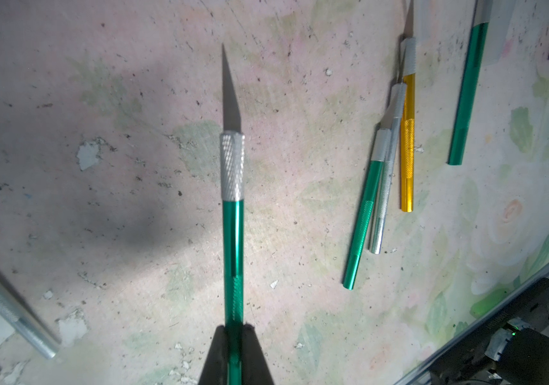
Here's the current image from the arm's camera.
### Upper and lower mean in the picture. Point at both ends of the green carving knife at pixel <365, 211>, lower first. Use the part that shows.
<346, 288> and <385, 128>

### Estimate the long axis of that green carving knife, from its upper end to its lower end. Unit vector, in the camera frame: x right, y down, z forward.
x=-0.15, y=0.98, z=0.14

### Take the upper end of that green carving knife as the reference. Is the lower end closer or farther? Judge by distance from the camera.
farther

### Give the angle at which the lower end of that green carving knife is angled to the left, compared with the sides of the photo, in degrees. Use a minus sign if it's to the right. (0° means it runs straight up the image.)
14

